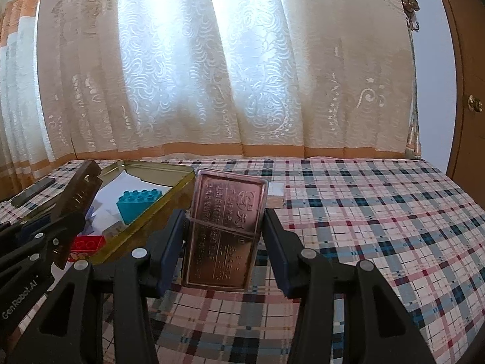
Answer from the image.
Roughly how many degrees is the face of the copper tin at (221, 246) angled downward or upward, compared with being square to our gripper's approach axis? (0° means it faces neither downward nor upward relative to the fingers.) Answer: Upward by 23°
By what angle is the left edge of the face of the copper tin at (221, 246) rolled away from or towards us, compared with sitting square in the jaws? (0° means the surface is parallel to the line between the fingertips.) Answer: Towards us by 3°
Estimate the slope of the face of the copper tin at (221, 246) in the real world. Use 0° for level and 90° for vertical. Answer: 61°
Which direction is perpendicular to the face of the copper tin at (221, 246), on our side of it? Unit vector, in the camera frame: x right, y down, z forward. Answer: (0.15, -0.03, -0.99)
